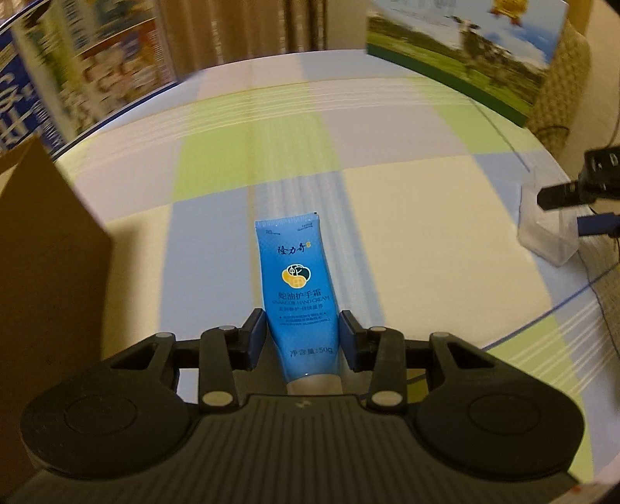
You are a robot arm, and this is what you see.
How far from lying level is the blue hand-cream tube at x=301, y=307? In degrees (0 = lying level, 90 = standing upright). 5 degrees
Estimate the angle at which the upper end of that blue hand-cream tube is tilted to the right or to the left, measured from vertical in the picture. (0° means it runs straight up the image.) 9 degrees left
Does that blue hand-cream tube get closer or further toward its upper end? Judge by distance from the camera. Further
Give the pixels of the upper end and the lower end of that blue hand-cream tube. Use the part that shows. x=287, y=216 and x=315, y=397
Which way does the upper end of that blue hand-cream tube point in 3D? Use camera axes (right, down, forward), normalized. (-0.16, -0.89, 0.42)
